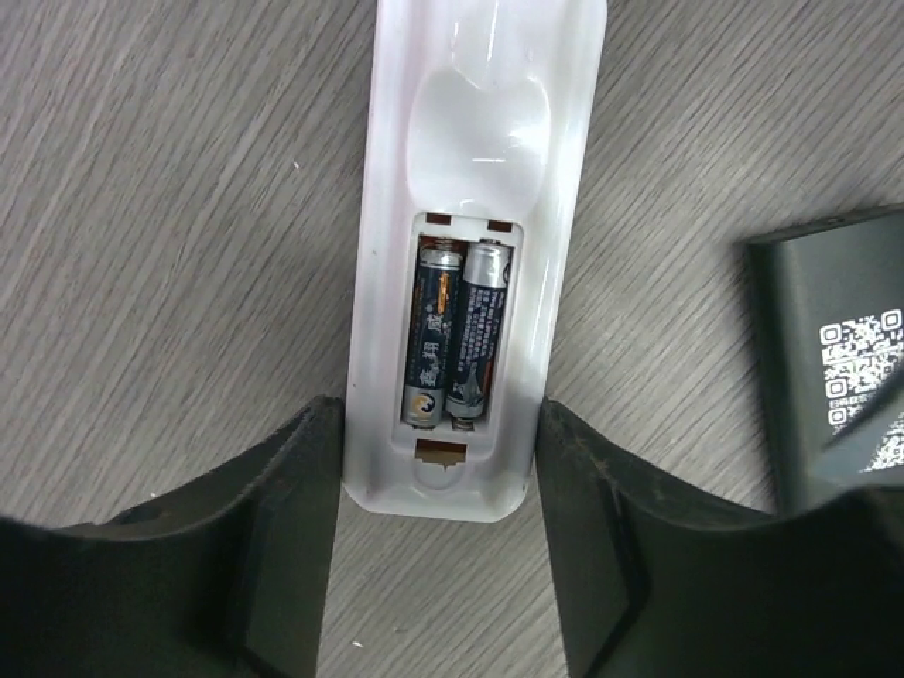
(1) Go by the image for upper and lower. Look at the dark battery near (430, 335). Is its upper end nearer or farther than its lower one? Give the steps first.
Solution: Ends: upper (442, 242); lower (419, 427)
Axis, lower to upper (right, down, forward): (0.13, -0.96, -0.24)
Result: Nearer.
